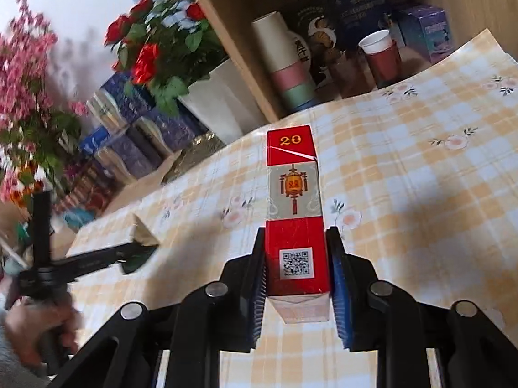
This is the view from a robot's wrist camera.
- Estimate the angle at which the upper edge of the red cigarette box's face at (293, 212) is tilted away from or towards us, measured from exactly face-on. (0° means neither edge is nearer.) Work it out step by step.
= Normal (right, down, forward): (-0.20, -0.57, -0.80)
Result: 31° away from us.
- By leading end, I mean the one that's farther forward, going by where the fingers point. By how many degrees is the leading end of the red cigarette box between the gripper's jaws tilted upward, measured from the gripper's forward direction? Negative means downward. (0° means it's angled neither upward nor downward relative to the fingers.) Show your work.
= Ends: upper (290, 126); lower (301, 323)
Axis, lower to upper (right, down, forward): (0.03, -0.84, 0.55)
Fingers: (0.13, -0.34, 0.93)
Result: 37
